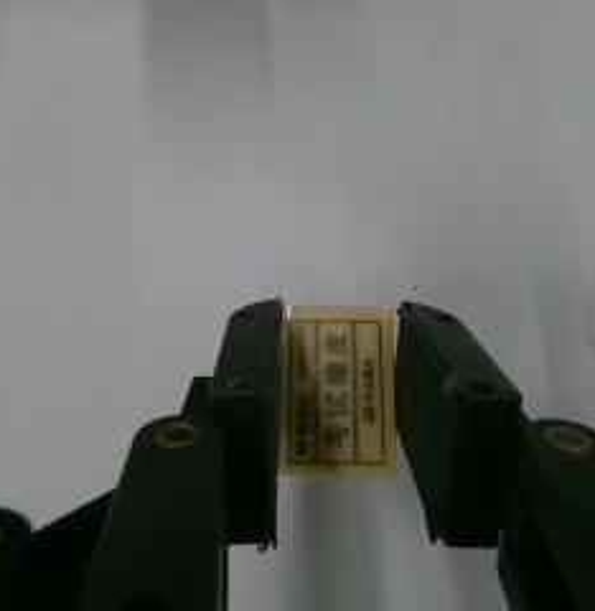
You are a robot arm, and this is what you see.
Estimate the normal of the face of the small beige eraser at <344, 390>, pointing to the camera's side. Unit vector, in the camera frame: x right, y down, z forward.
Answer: (-0.08, -0.06, -0.99)
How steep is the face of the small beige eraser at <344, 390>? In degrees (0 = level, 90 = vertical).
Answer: 14 degrees
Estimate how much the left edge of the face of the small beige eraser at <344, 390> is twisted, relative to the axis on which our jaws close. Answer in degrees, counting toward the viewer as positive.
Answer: -7
